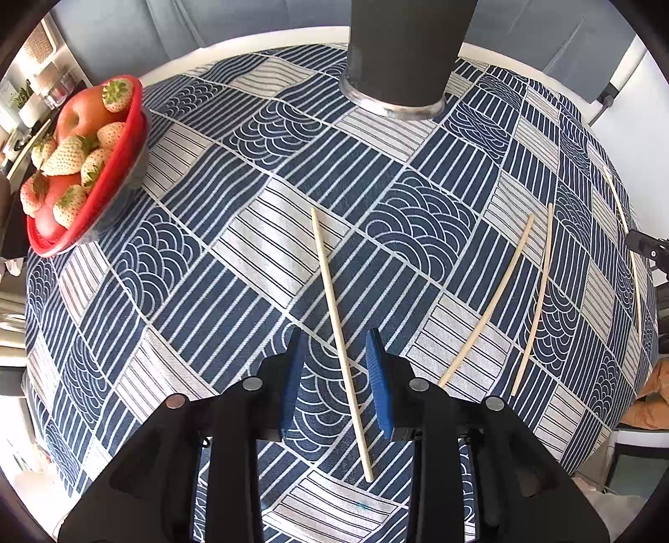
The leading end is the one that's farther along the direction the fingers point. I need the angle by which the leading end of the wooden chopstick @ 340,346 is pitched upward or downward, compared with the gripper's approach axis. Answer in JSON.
{"direction": "up", "degrees": 59}
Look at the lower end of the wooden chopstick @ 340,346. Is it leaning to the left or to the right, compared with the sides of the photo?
right
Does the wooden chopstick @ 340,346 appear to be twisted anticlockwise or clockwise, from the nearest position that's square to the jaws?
anticlockwise
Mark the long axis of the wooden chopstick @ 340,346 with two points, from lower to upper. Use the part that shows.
370,482 and 312,207
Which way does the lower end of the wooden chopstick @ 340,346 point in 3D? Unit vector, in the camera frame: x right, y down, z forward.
(0.20, 0.94, -0.26)
